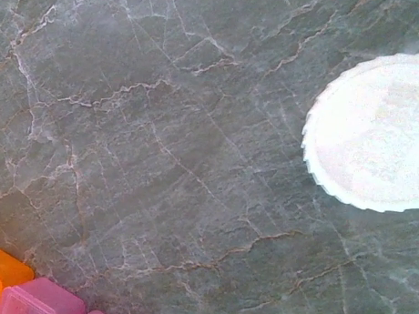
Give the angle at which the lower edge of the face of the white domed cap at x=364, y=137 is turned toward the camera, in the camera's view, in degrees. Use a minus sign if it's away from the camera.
6
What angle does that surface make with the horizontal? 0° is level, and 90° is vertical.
0 degrees
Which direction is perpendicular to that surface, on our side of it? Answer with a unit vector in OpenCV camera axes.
(-0.20, -0.07, -0.98)
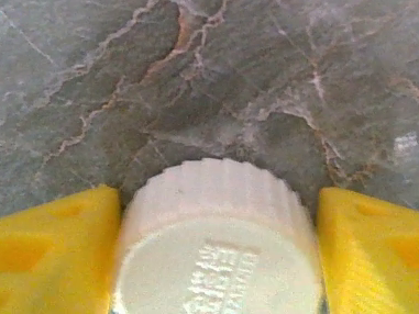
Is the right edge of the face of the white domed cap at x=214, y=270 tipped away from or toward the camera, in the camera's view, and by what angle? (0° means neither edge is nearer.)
0 degrees
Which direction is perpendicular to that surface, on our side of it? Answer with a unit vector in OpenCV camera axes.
(-0.01, 0.53, -0.85)
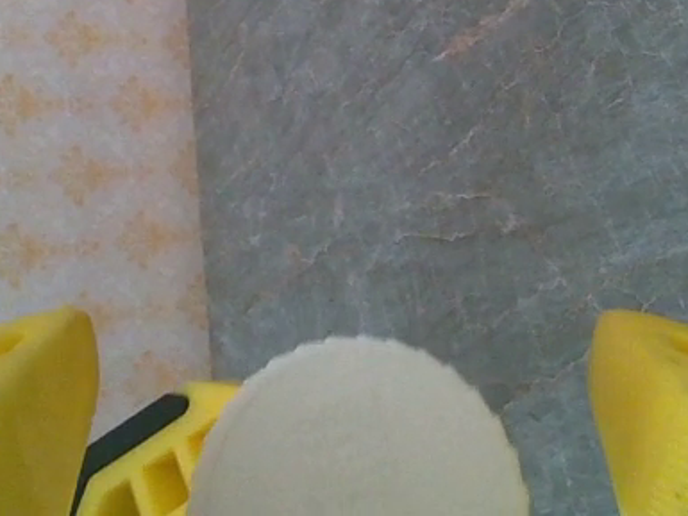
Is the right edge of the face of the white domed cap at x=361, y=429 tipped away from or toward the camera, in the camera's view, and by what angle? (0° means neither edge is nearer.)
4 degrees toward the camera
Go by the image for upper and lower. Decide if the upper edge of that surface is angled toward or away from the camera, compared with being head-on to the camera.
away from the camera
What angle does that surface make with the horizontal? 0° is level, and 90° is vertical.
57 degrees
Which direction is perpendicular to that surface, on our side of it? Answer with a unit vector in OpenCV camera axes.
(-0.09, -0.36, -0.93)
